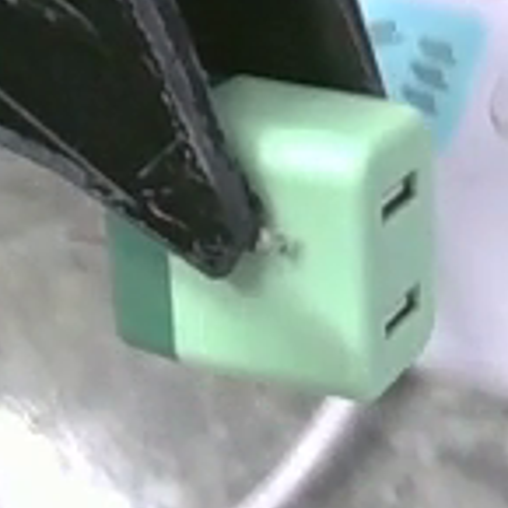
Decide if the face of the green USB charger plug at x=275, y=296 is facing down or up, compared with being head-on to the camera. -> Down.
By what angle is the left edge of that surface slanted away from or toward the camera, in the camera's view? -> Away by 28°.
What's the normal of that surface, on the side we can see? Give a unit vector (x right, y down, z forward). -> (-0.44, 0.39, -0.81)
